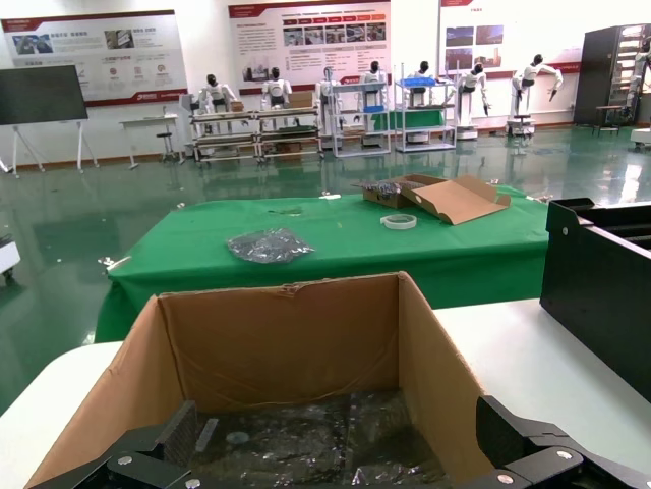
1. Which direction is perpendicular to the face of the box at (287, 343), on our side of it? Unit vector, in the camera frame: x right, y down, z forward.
x=0.08, y=0.34, z=-0.94
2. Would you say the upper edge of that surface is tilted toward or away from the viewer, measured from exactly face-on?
Toward.
